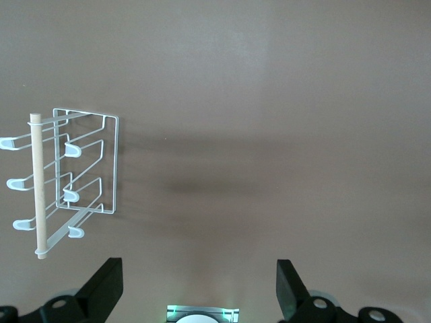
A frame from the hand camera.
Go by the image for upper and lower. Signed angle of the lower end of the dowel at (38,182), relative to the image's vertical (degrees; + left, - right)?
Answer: -3
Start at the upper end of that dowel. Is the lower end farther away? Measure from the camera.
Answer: yes
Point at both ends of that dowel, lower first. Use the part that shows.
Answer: (42,252) and (35,113)
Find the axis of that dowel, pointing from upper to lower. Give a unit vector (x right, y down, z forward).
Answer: x=-0.15, y=0.95, z=0.27
